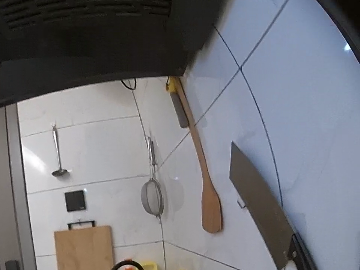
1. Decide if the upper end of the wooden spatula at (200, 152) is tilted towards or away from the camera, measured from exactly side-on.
Away
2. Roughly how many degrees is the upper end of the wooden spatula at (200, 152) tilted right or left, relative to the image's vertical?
14 deg left
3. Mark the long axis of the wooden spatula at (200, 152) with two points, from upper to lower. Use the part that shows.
(174, 75) and (214, 233)
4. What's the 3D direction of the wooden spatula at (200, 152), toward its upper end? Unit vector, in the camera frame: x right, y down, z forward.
[-0.23, -0.92, 0.32]
